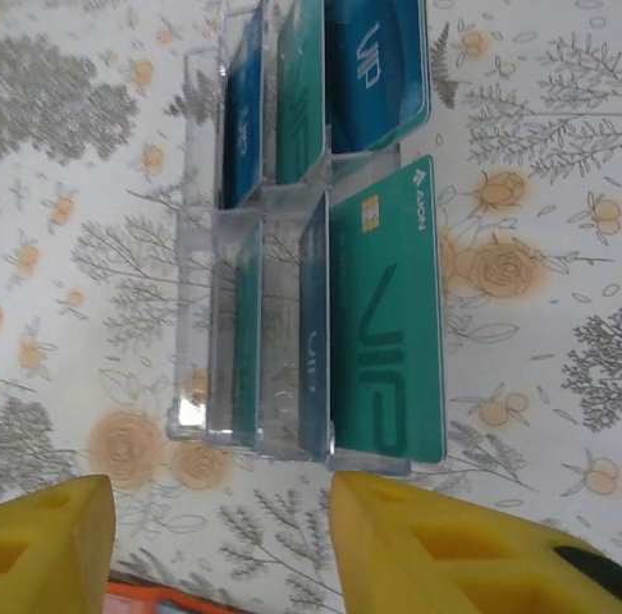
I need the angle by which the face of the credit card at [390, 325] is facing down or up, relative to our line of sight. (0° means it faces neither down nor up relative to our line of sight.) up by 7°
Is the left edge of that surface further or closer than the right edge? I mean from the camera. further
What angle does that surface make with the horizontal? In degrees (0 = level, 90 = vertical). 53°
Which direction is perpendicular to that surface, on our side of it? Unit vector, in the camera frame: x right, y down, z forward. (-0.84, -0.10, -0.54)
